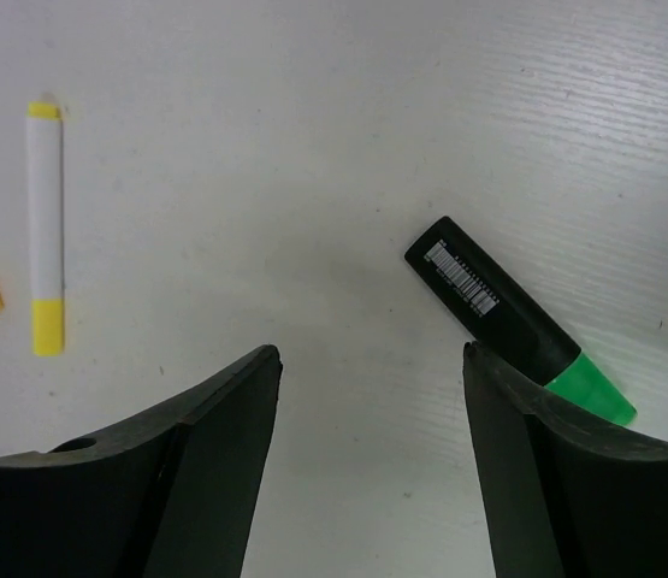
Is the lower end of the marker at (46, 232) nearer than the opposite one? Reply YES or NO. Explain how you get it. Ends: lower (47, 355); upper (45, 102)
Axis, upper to lower (right, down, forward): [-0.11, 0.97, 0.21]
Result: NO
